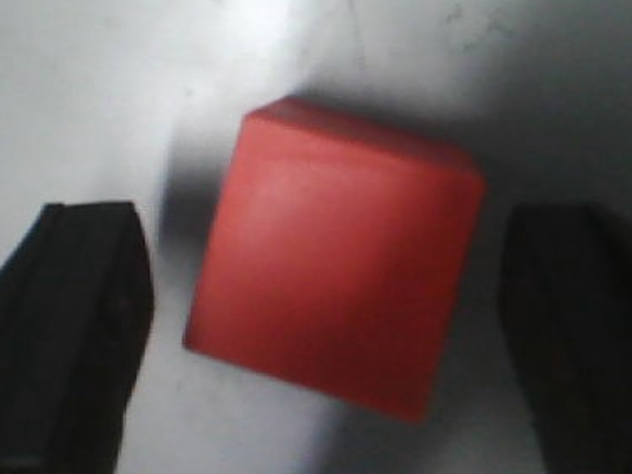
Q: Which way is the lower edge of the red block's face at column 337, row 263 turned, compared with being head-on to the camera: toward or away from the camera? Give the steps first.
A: Normal (right, down, forward): x=-0.10, y=0.21, z=-0.97
Result: away
